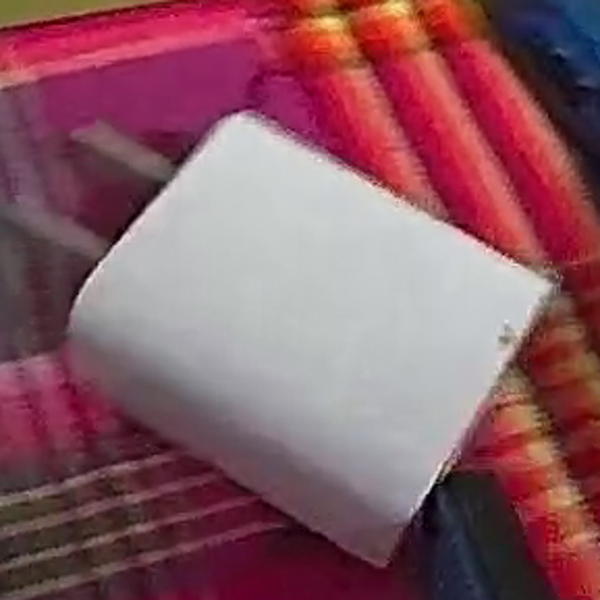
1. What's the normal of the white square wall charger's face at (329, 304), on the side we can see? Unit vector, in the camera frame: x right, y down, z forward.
x=0.08, y=-0.45, z=-0.89
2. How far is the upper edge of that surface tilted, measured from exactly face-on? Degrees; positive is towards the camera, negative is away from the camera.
-27
